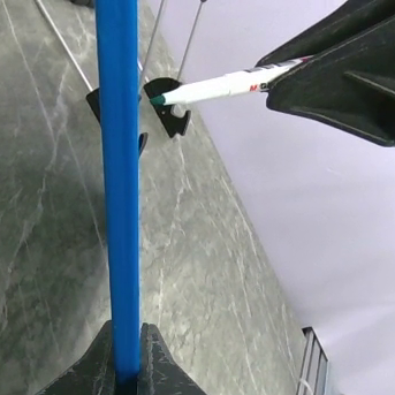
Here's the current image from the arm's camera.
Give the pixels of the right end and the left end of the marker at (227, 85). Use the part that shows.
(308, 65) and (151, 103)

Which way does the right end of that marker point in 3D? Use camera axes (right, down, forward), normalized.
[0.92, -0.26, 0.28]

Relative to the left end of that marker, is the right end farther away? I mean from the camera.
yep

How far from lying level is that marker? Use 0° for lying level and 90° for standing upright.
52°

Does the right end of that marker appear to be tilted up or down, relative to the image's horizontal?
up

